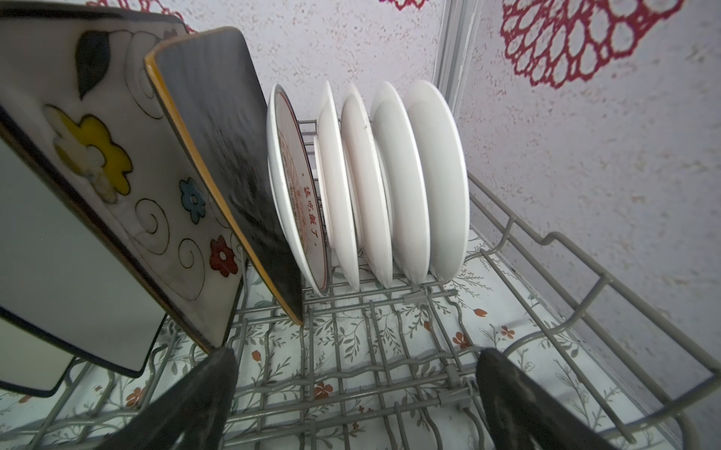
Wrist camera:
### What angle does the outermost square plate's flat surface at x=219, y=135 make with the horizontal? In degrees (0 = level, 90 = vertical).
79°.

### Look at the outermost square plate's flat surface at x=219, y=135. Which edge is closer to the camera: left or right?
Left.

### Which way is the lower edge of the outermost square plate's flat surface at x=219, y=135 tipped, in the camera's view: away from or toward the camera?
Toward.

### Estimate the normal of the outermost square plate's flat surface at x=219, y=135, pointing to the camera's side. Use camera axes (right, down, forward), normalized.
(0.97, -0.24, 0.05)

